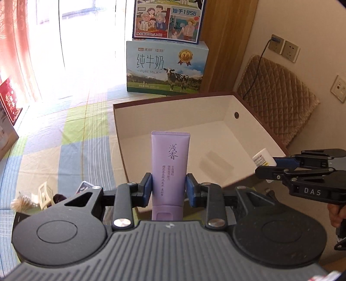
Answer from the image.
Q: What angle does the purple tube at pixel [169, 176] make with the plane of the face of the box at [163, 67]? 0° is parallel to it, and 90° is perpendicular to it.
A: 55 degrees.
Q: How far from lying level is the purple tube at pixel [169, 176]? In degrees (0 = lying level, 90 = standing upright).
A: 33 degrees.
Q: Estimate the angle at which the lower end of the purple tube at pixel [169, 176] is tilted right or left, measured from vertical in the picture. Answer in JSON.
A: {"direction": "left", "degrees": 2}
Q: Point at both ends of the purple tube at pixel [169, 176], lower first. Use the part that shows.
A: [167, 221] and [171, 131]
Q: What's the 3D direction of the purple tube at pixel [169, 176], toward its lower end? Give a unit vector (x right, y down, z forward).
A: x=-0.04, y=0.99, z=-0.15
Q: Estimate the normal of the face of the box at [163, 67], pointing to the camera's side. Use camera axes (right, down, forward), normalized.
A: x=-0.05, y=0.72, z=-0.69
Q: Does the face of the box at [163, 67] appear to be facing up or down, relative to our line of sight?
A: Down.
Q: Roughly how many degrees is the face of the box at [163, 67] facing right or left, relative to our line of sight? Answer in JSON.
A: {"direction": "left", "degrees": 6}
